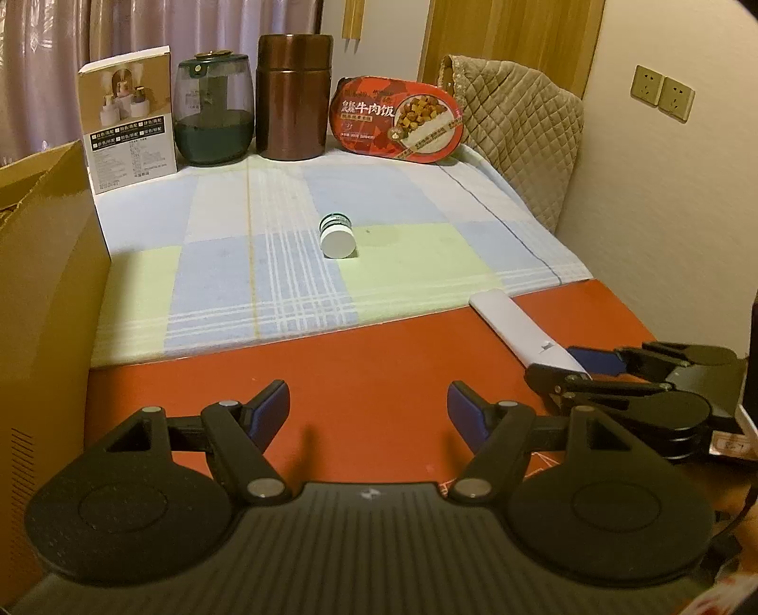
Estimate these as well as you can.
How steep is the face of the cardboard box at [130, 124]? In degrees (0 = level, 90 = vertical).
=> 90 degrees
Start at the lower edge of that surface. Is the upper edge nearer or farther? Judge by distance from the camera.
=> Nearer
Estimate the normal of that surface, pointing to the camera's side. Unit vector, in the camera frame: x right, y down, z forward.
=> x=0.54, y=0.64, z=-0.55
